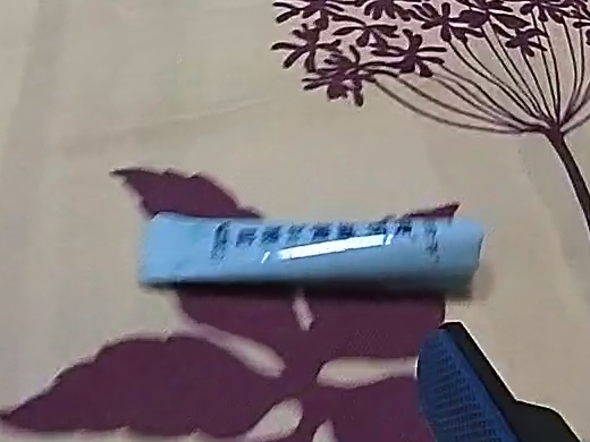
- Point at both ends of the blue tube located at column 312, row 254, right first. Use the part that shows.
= column 483, row 254 and column 140, row 250
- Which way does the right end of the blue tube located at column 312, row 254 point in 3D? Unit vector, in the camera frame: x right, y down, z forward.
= [1.00, 0.01, -0.06]
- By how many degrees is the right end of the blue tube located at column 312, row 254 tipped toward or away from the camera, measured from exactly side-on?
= 2 deg toward the camera
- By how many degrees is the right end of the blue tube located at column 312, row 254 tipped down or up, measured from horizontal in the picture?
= 1 deg down
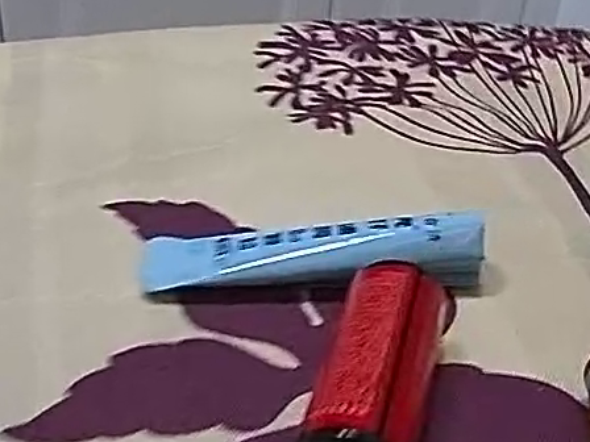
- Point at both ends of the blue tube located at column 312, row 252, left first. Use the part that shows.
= column 140, row 272 and column 485, row 234
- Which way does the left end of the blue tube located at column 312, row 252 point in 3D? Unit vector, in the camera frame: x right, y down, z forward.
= [-0.99, 0.11, 0.04]
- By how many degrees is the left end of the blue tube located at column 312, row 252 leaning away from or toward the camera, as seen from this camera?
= 1 deg away from the camera
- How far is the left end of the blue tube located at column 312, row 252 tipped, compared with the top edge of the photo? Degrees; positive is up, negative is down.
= -6
